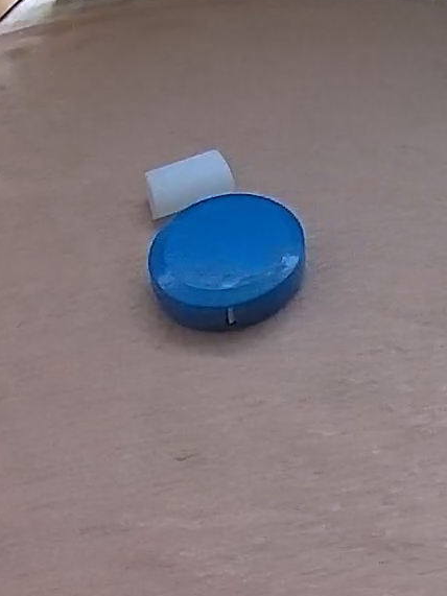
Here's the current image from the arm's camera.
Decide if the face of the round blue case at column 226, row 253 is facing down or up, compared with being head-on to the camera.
up
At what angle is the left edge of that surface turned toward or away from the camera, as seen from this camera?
away from the camera by 7 degrees
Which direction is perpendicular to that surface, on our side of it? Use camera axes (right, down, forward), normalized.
x=-0.11, y=-0.63, z=-0.77
